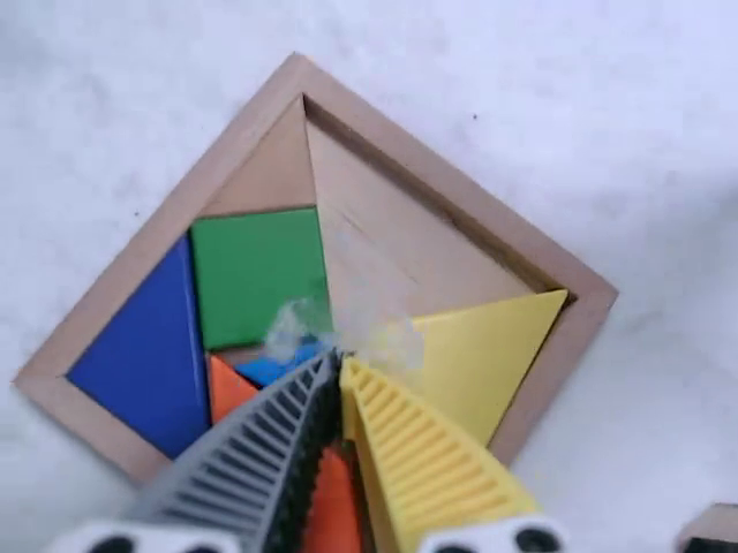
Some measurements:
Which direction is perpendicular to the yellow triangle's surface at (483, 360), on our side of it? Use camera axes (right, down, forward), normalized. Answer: x=0.10, y=-0.11, z=-0.99
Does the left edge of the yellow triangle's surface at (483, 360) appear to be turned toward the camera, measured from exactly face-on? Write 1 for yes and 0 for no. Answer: 1
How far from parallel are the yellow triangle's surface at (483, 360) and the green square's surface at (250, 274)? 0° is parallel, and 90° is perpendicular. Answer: 1°.
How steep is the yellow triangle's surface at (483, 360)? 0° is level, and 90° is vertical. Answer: 2°.
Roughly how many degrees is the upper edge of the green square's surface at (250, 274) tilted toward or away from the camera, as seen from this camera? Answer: 6° away.
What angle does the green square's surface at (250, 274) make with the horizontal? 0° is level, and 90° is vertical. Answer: 2°.
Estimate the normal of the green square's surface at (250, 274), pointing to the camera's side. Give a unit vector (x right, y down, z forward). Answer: x=0.11, y=-0.10, z=-0.99
